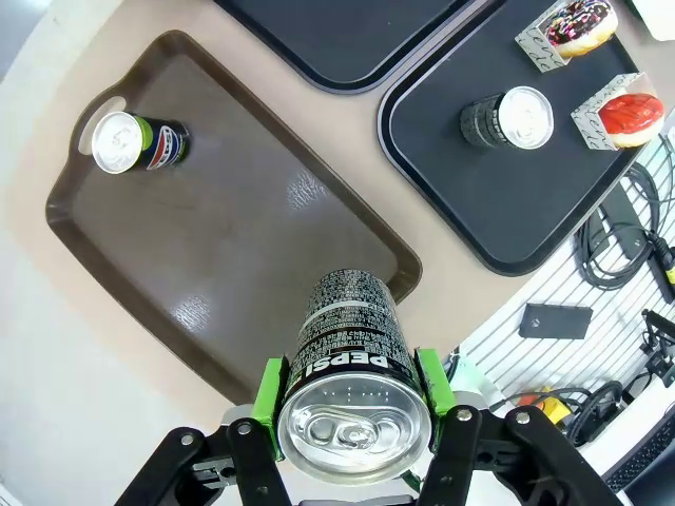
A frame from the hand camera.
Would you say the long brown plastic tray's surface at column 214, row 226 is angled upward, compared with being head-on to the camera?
No.

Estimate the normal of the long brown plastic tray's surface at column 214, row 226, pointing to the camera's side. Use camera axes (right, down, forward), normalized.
[0.01, 0.27, -0.96]

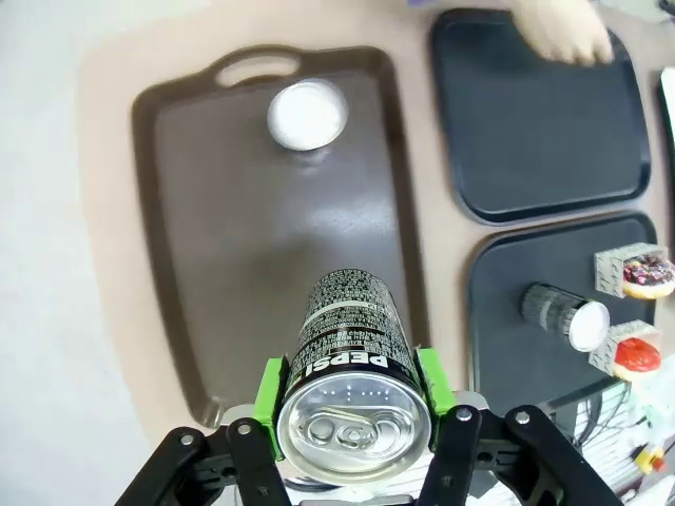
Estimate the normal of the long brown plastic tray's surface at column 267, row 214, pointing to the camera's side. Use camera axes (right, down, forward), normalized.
[0.07, 0.14, -0.99]

